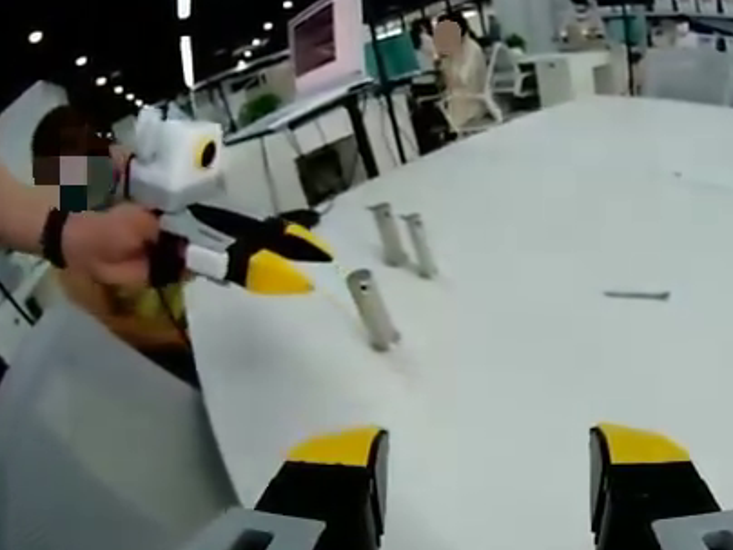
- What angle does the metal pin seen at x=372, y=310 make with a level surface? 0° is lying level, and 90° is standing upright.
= 89 deg.
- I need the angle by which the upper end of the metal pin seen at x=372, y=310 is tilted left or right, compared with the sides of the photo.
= 23 deg left.
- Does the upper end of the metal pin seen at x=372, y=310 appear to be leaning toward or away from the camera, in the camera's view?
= Toward.
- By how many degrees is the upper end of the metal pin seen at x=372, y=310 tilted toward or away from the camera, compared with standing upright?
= 1 deg away.
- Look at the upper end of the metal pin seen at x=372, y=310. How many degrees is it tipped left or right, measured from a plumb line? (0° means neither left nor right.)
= 0 deg.
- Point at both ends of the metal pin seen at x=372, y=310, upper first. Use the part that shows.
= x=356, y=271 and x=388, y=349
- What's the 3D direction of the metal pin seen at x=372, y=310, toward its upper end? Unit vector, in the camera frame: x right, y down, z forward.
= x=-0.32, y=-0.83, z=-0.45
